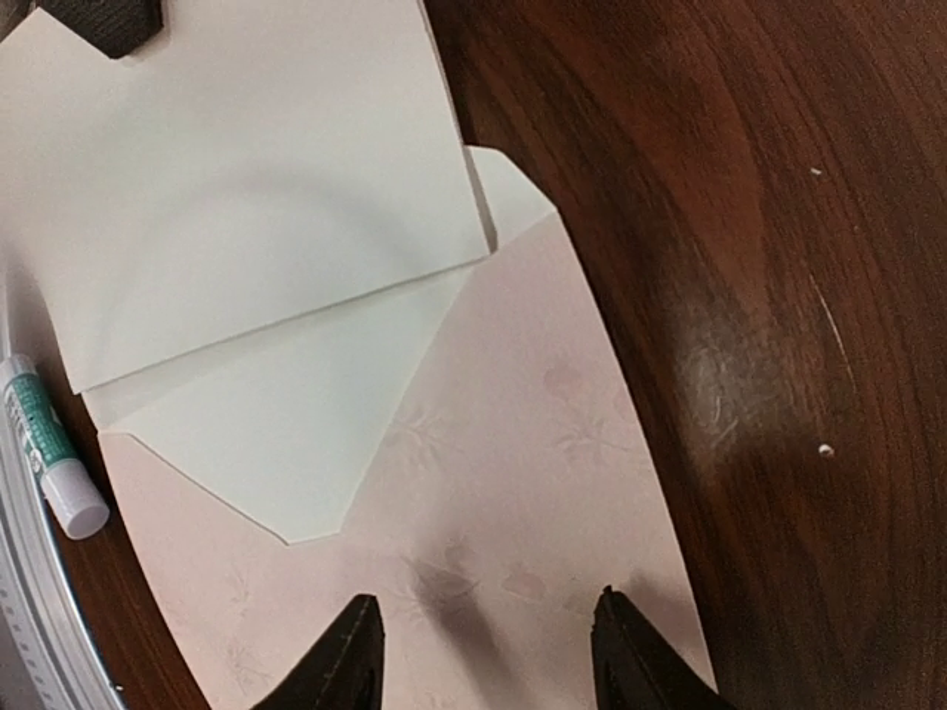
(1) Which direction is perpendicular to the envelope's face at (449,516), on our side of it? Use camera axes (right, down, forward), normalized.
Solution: (-0.30, 0.00, -0.96)
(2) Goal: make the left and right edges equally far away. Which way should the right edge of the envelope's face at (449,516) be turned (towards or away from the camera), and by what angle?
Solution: turn it away from the camera by 21 degrees
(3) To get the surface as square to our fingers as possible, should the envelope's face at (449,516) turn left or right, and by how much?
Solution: turn it right by 17 degrees
